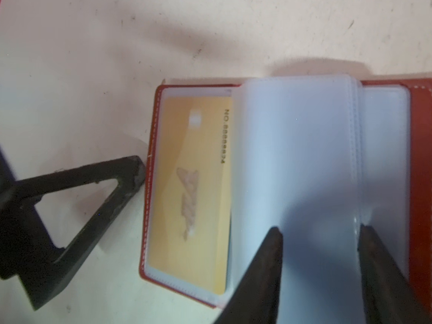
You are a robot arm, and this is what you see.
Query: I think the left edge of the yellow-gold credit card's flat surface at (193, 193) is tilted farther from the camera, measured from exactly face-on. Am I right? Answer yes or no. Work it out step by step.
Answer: Normal (right, down, forward): x=-0.71, y=0.07, z=-0.70
Result: yes
